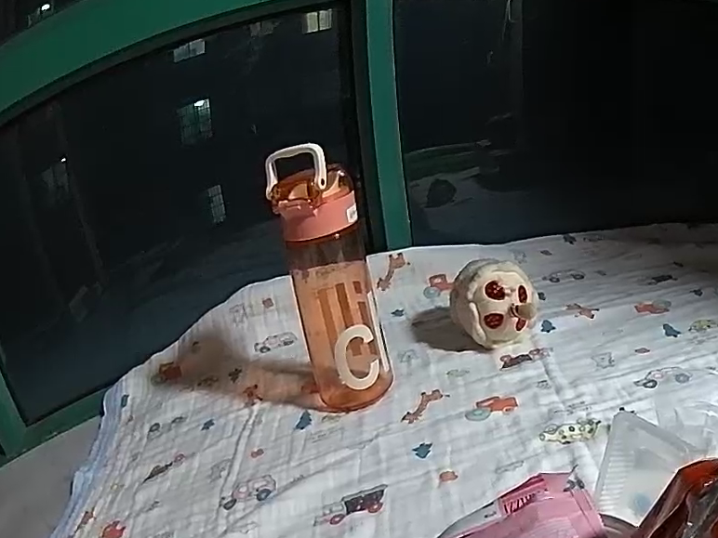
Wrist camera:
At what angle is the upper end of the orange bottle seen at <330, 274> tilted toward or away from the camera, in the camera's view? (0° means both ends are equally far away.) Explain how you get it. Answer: Ends: upper <303, 141>; lower <366, 405>
Axis, lower to upper (right, down, forward): x=-0.24, y=-0.94, z=-0.26
Result: toward by 16°
